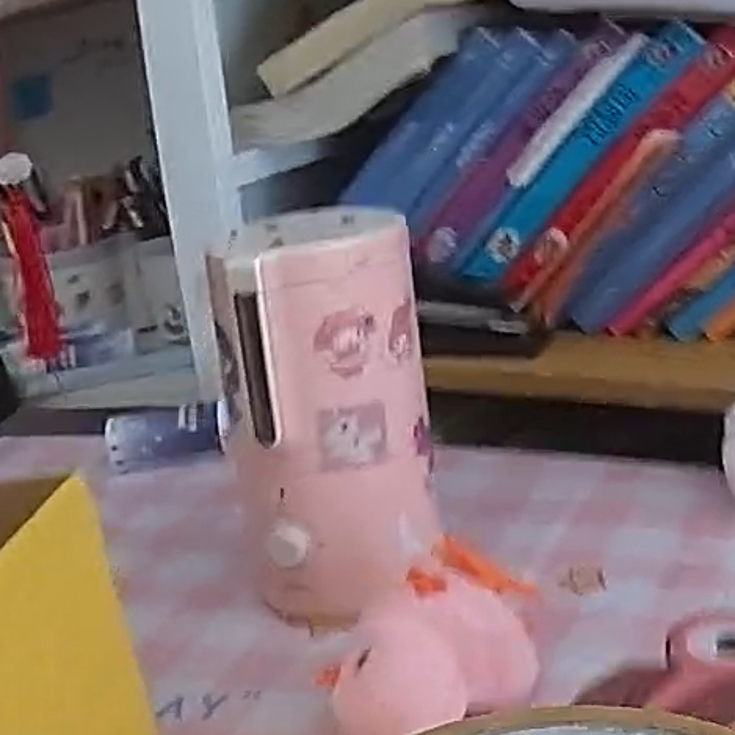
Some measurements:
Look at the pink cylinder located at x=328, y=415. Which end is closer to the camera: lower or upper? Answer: The upper end.
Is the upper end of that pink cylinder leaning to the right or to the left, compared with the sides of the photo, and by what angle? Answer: To the left by 6°.
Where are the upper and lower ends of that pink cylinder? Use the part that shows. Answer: x=307, y=211 and x=353, y=620
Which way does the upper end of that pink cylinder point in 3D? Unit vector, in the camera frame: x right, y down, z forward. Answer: x=-0.10, y=-0.95, z=-0.29
